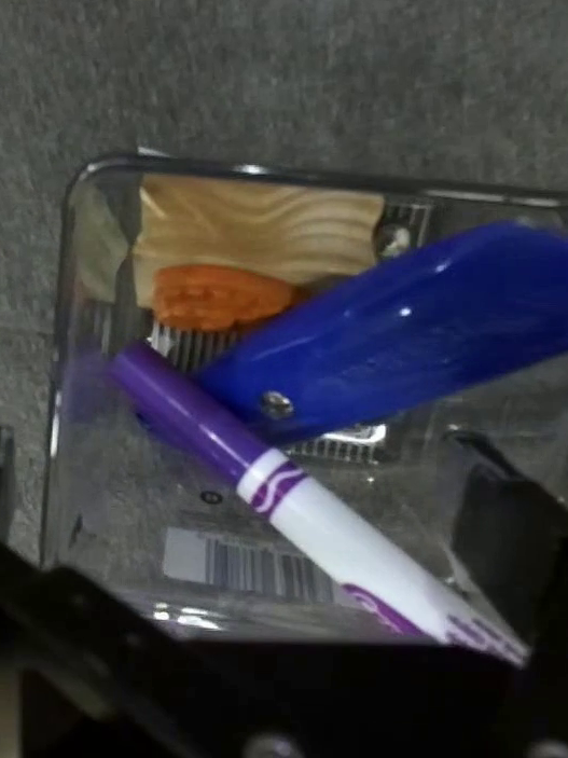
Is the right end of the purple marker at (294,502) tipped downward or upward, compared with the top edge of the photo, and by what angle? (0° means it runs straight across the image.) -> down by 40 deg
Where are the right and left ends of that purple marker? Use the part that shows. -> (506,679) and (118,354)
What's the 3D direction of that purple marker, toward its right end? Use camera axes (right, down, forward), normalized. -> [0.77, 0.61, -0.18]
